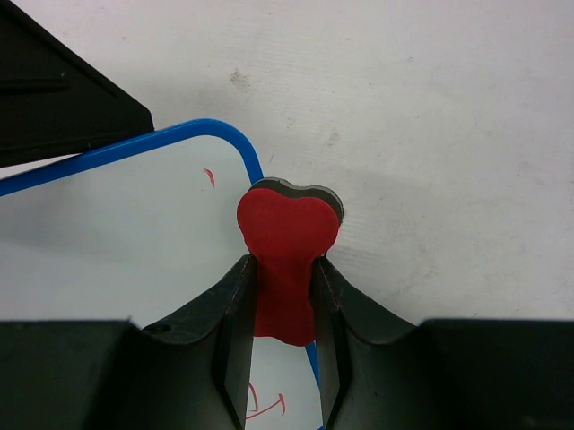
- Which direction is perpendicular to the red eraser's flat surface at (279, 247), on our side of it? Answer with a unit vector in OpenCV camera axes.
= (-0.17, 0.26, -0.95)
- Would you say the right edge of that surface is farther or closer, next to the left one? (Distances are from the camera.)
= closer
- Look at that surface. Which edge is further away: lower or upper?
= lower
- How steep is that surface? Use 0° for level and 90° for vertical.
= 24 degrees
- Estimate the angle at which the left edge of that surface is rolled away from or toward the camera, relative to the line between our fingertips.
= 11 degrees away
